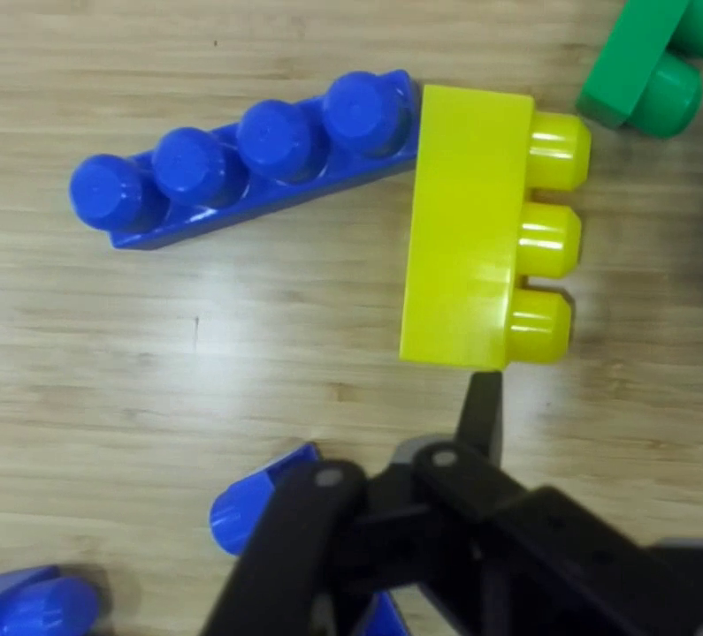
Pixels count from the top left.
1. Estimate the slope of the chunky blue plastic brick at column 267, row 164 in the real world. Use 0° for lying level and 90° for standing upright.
0 degrees
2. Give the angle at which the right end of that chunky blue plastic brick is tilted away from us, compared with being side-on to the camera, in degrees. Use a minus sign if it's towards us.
-25
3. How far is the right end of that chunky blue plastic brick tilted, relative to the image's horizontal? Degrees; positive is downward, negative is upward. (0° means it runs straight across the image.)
-18
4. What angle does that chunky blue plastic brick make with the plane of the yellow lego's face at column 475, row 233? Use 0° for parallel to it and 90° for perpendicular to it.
2 degrees
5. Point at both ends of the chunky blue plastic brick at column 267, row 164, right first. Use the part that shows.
column 424, row 113 and column 83, row 225
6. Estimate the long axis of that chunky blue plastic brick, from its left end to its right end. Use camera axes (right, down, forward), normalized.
x=0.88, y=-0.28, z=-0.37
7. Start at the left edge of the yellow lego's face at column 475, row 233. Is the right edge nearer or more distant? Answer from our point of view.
Nearer
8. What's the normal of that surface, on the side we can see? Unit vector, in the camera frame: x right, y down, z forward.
x=-0.33, y=0.07, z=-0.94
